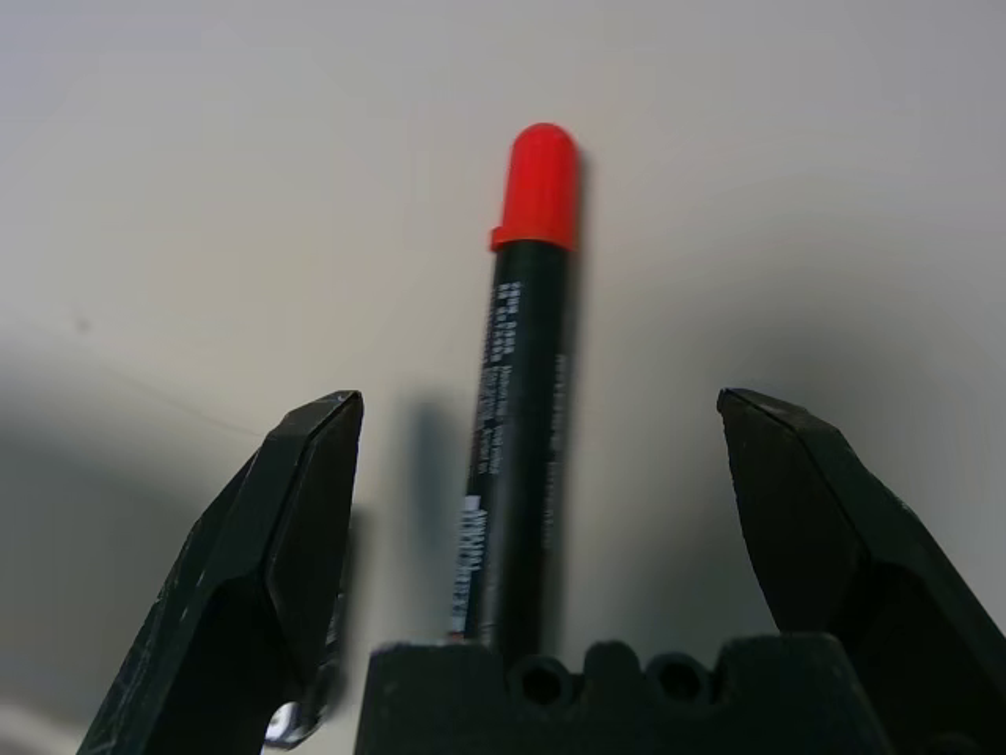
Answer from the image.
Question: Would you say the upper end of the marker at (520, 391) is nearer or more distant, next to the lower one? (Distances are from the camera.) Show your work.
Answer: Ends: upper (550, 124); lower (489, 660)
Axis, lower to upper (right, down, forward): x=0.12, y=-0.96, z=0.25
Result: more distant

